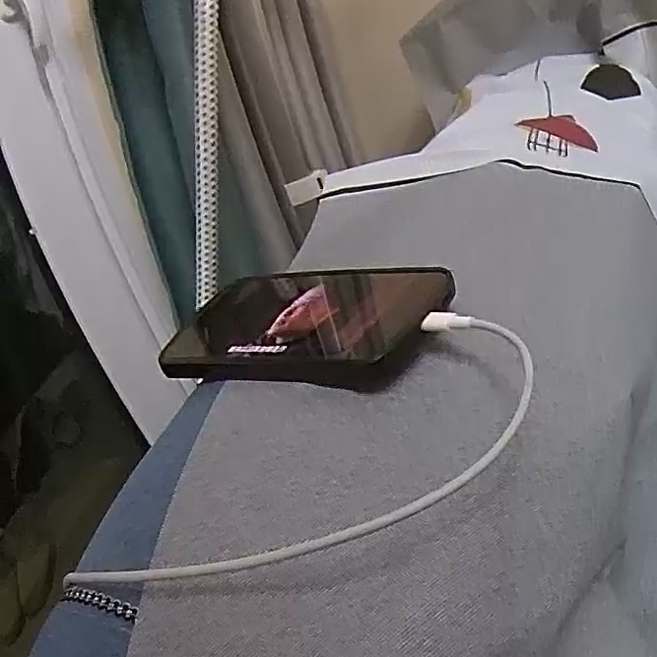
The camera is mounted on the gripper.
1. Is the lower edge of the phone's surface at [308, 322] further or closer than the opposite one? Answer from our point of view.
closer
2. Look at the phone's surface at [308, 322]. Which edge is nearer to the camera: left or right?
the right edge
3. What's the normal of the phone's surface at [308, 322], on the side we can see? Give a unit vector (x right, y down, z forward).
(-0.35, -0.81, -0.47)
